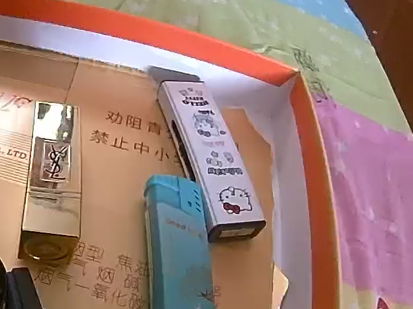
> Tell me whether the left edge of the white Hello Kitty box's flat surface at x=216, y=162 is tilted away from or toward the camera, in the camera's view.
toward
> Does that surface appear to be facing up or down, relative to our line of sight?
up
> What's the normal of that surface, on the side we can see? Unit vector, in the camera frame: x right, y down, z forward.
[0.35, -0.64, -0.68]
